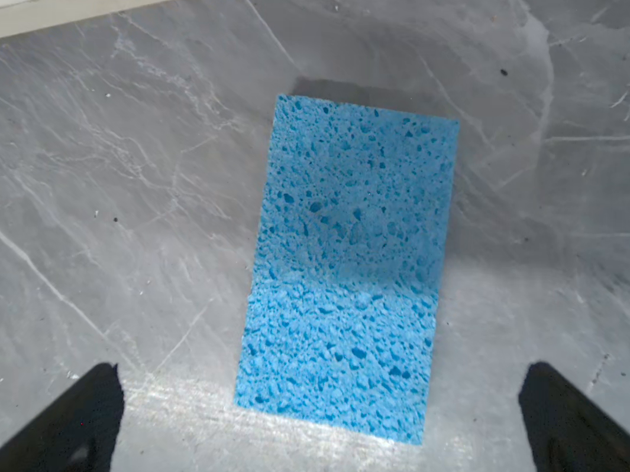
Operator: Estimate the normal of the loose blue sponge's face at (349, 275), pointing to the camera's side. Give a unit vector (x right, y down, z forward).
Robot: x=-0.10, y=0.10, z=-0.99
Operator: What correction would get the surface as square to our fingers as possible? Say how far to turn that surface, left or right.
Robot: turn it 6 degrees right
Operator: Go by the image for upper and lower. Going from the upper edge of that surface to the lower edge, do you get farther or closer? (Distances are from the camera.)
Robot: farther
